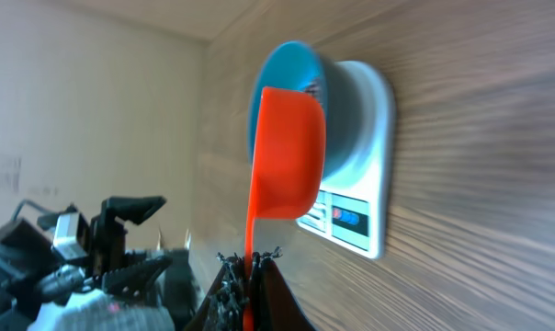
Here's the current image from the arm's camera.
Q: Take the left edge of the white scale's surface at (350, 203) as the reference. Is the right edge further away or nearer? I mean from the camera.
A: Nearer.
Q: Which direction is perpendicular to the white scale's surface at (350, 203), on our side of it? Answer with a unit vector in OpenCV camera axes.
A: [-0.87, 0.05, -0.48]
